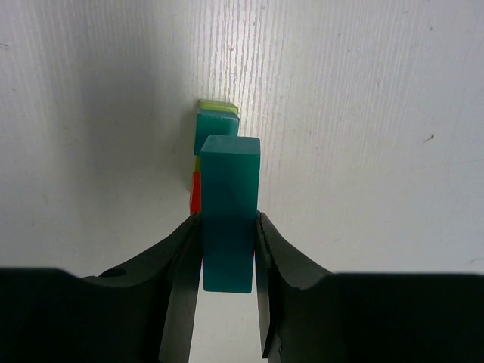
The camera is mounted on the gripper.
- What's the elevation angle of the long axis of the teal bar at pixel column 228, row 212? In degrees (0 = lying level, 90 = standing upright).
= 0 degrees
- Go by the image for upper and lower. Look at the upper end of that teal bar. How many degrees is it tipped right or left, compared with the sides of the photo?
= 3 degrees right
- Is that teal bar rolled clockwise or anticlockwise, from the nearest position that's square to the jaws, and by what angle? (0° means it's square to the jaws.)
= 3 degrees clockwise
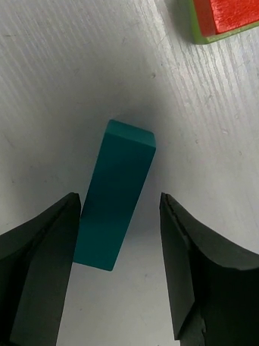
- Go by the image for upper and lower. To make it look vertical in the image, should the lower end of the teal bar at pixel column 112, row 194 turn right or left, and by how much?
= turn it 17 degrees right
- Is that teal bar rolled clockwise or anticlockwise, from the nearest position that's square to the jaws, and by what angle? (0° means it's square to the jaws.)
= 18 degrees clockwise
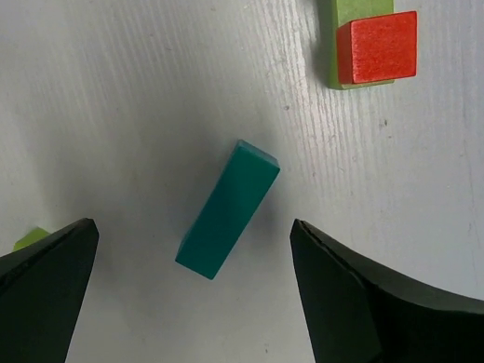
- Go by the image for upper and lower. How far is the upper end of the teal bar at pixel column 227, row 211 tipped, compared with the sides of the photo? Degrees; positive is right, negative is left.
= 29
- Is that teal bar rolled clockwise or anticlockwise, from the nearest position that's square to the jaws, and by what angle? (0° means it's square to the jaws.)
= 29 degrees clockwise
